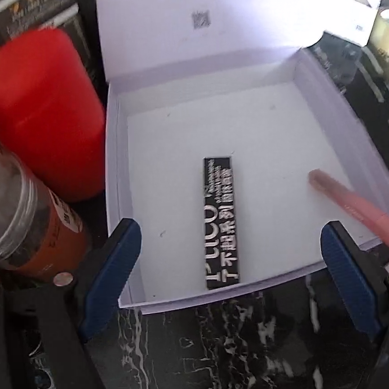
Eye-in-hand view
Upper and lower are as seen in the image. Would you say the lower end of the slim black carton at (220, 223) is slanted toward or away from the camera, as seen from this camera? Toward
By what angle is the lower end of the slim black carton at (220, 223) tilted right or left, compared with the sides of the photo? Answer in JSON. {"direction": "right", "degrees": 2}
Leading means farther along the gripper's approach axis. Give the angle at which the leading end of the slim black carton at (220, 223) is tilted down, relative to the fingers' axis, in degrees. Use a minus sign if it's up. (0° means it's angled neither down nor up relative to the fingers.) -41
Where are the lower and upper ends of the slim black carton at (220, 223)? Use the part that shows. (222, 290) and (218, 157)
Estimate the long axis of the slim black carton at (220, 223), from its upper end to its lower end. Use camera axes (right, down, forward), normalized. (-0.02, 0.91, -0.41)
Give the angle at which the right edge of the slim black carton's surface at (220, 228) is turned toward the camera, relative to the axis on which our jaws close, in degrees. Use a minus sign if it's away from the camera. 2
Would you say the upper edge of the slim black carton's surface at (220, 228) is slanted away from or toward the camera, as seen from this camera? Away
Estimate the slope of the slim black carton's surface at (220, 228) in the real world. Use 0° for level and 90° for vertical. 1°
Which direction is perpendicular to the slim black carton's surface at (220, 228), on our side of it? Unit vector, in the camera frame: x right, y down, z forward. (-0.13, -0.41, -0.90)
